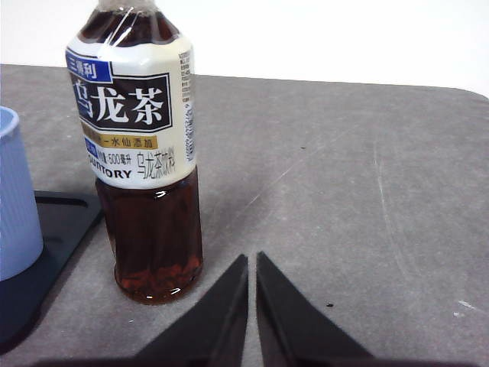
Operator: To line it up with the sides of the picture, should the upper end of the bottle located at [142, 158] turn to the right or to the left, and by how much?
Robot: turn it to the right by 11°
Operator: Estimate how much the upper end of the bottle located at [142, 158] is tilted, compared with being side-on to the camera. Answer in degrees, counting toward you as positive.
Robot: 34
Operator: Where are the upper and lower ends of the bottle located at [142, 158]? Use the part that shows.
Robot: [112, 0] and [168, 301]
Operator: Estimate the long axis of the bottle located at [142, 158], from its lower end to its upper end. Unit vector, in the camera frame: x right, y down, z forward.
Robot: [0.00, -0.83, -0.56]
